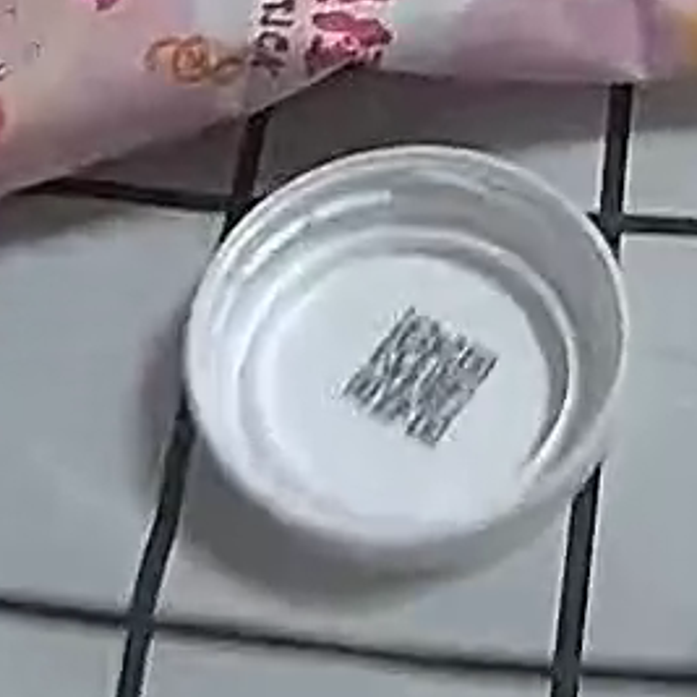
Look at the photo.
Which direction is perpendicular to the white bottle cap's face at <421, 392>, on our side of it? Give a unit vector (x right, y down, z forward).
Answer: x=-0.16, y=-0.44, z=-0.88
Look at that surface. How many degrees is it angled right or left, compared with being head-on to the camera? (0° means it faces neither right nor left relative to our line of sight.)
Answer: 8° left
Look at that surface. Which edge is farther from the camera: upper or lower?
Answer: upper
